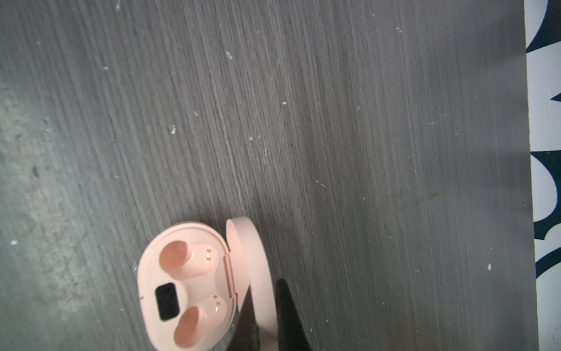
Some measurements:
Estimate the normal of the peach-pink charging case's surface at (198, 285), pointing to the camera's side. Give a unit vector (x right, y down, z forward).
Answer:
(0.53, -0.10, -0.84)
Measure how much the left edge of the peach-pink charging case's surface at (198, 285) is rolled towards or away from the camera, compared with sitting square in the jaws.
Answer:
towards by 28°
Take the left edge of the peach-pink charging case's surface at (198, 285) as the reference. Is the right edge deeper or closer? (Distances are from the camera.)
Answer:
deeper
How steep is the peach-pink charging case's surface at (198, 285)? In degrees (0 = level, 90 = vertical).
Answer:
12°
